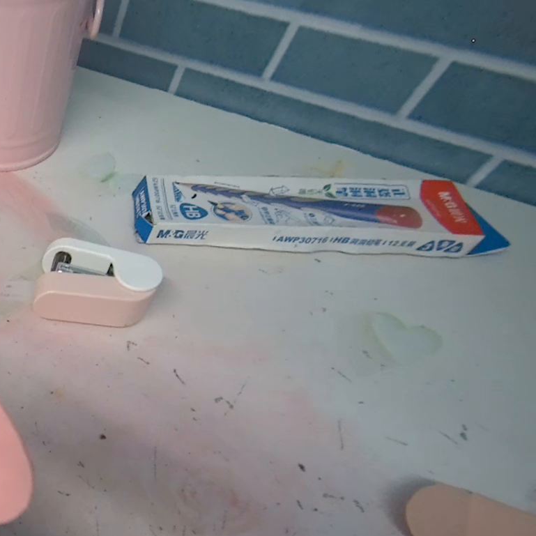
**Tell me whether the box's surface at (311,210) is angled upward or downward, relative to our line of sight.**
up

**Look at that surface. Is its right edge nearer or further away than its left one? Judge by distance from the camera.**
further away

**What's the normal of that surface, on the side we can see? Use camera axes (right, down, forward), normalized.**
x=0.42, y=-0.71, z=-0.56

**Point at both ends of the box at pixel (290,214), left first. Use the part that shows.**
(130,208) and (519,224)

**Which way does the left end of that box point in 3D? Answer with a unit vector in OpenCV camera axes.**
x=-0.87, y=-0.15, z=-0.47

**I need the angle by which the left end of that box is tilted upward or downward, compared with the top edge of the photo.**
up by 2 deg

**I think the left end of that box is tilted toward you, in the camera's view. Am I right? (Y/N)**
Y

